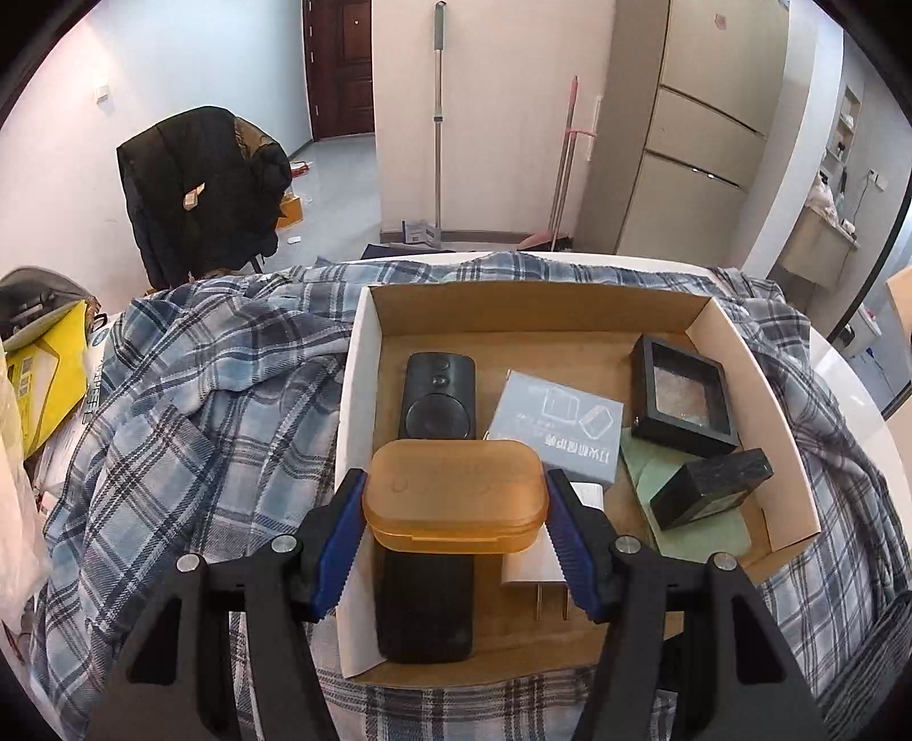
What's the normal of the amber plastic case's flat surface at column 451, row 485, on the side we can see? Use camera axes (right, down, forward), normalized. (-0.03, -0.78, -0.63)
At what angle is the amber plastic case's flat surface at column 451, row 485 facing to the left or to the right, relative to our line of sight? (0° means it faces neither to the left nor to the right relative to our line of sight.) Left by 3 degrees
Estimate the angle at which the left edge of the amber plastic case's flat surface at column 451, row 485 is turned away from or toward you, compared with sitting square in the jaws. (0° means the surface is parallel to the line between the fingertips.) Away by 3 degrees
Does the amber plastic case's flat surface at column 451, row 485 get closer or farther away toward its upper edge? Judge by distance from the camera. Farther away
